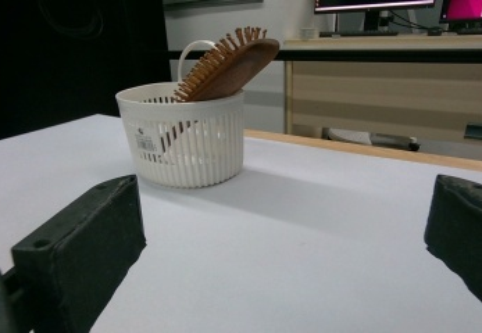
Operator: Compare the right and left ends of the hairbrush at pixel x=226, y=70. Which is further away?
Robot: Left
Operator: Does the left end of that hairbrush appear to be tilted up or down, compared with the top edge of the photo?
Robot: Down
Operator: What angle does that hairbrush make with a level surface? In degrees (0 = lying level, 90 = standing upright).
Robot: 25 deg
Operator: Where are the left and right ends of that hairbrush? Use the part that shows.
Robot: x=175, y=98 and x=277, y=42
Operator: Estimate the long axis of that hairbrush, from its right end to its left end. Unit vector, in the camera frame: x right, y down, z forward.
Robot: (-0.86, 0.37, 0.35)
